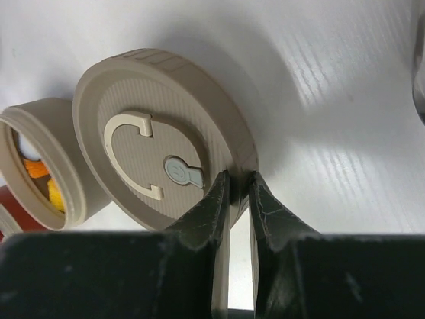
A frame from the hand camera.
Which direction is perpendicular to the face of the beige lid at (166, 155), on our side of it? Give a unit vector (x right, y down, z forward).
[-0.53, 0.52, -0.67]

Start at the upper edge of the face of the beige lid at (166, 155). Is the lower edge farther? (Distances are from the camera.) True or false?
true

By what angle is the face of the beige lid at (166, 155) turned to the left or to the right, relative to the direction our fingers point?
left by 29°

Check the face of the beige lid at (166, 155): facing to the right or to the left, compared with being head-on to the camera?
left

